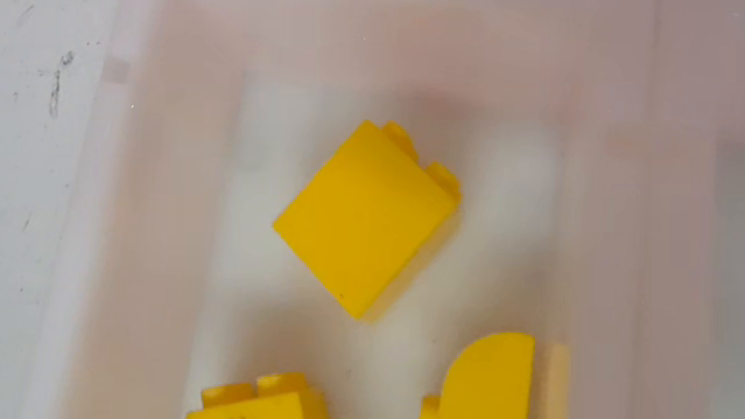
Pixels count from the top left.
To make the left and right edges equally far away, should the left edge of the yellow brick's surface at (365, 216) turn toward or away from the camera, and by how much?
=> turn it toward the camera by 4°
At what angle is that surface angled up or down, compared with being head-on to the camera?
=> down by 1°
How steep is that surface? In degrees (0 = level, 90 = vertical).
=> 10°
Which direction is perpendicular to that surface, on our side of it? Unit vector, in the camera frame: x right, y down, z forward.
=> (-0.06, 0.00, -1.00)
